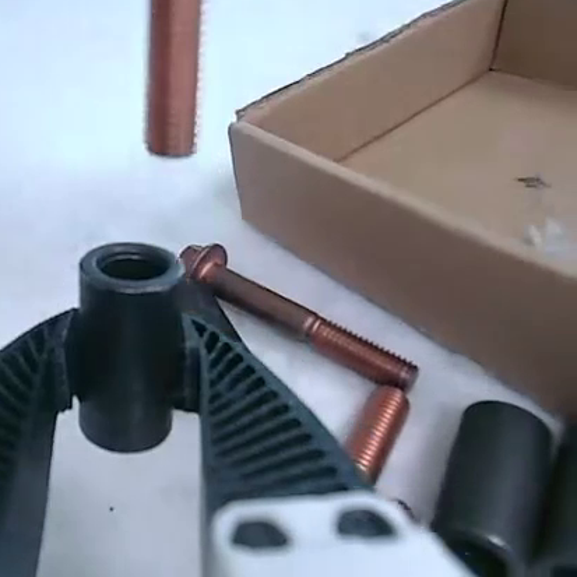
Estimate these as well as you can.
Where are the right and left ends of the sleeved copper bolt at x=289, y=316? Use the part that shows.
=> x=412, y=385 and x=180, y=255
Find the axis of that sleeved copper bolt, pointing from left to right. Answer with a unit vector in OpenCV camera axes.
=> (0.84, 0.45, -0.31)
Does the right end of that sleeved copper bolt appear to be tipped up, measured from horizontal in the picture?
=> no
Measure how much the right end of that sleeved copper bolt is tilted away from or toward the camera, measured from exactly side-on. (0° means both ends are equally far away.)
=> toward by 17°
